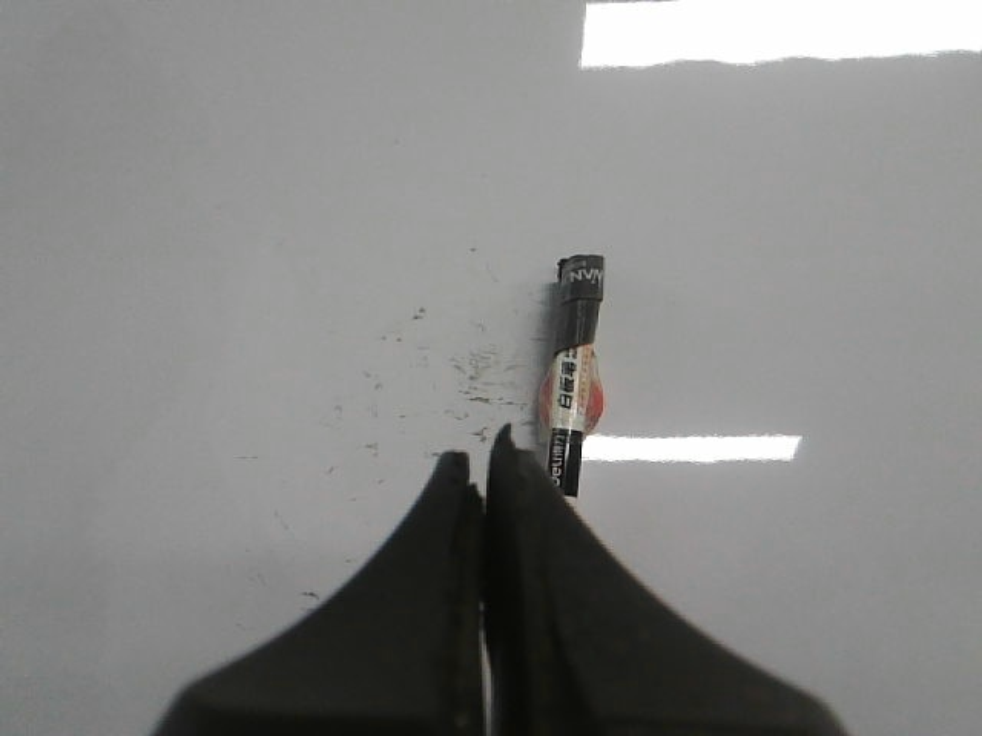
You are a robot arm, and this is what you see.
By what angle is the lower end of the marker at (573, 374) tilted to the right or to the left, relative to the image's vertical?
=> To the left by 6°
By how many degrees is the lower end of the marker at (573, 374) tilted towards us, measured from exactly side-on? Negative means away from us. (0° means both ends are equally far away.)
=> 8
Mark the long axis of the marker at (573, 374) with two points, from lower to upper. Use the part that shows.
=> (560, 495) and (585, 255)
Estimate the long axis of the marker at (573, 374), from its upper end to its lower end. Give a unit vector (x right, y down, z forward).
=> (-0.12, 0.98, -0.12)
